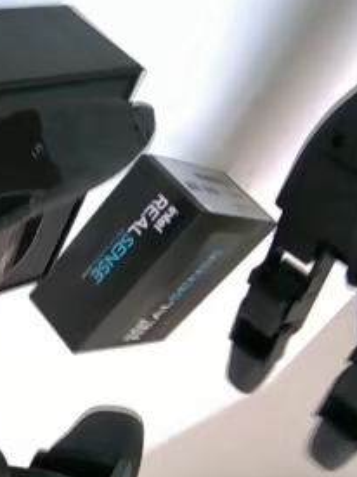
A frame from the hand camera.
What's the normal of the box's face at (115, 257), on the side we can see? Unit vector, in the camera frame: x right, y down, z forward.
(-0.41, 0.04, -0.91)

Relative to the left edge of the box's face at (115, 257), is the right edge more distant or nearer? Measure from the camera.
nearer

